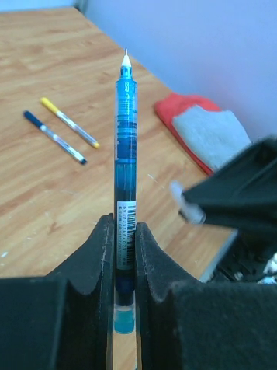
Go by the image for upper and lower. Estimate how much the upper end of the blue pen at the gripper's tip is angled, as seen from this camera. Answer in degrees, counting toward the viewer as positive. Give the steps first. Ends: upper column 127, row 50; lower column 124, row 333
Axis, lower to upper (right, down, forward): (0.01, -1.00, -0.02)
Result: 3
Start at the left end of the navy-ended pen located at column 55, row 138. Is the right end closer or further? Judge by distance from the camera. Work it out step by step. Ends: right column 85, row 163; left column 24, row 111
Axis, left to right (right, down, forward): (0.77, 0.63, -0.09)
Result: closer
